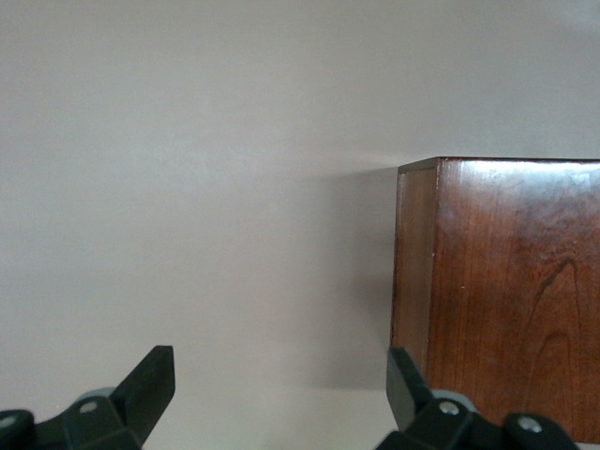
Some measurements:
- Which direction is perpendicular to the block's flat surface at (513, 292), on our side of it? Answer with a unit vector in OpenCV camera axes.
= [-0.05, 0.09, -0.99]
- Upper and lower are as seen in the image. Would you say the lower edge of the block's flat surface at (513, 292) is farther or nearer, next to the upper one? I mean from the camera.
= Farther.
